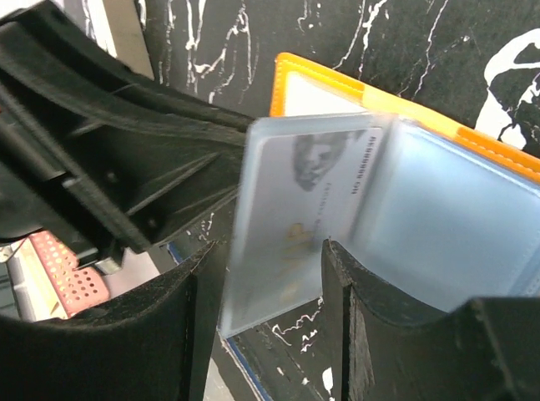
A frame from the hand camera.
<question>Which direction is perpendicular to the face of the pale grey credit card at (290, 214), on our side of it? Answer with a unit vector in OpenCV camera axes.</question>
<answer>[0.52, 0.52, -0.68]</answer>
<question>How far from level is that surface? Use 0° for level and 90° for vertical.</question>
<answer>85°</answer>
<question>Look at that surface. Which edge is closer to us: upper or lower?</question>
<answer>upper</answer>
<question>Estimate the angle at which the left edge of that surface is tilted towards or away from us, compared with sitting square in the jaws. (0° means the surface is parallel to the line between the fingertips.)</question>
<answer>33° towards</answer>
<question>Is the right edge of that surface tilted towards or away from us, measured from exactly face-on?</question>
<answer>away</answer>
